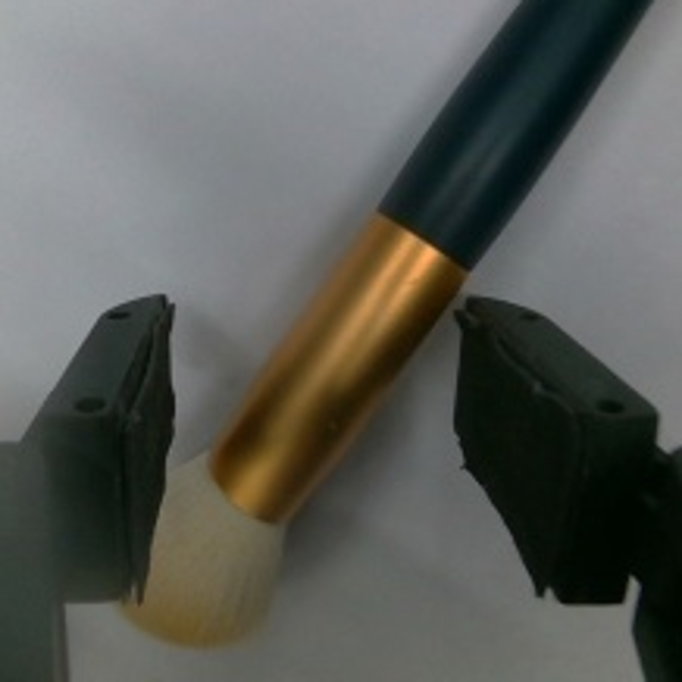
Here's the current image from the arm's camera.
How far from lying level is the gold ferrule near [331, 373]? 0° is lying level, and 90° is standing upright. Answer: 7°
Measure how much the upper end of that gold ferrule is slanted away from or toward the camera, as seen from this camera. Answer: toward by 8°
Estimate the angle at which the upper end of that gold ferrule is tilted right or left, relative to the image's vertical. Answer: right by 35°
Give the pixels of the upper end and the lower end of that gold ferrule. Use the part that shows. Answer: [423, 241] and [237, 506]
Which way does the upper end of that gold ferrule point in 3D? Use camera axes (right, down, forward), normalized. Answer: x=0.57, y=-0.82, z=-0.09
